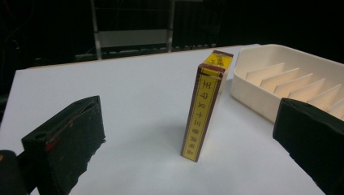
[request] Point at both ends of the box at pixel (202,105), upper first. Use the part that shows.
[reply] (218,50) and (187,158)
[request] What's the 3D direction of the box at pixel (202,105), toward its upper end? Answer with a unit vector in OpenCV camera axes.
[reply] x=0.14, y=-0.83, z=-0.54
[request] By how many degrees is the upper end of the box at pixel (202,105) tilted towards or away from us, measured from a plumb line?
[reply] 0 degrees.
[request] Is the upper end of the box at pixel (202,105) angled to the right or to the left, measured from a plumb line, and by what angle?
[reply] 3 degrees right.
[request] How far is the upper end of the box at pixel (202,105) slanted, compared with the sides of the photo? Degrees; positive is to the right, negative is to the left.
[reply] 16
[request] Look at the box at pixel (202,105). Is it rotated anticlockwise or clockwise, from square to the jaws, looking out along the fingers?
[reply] Clockwise.
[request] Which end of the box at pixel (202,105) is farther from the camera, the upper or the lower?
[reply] Lower.
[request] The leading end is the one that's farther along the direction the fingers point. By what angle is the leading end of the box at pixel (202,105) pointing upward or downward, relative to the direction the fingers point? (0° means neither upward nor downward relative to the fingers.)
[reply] 75 degrees down.
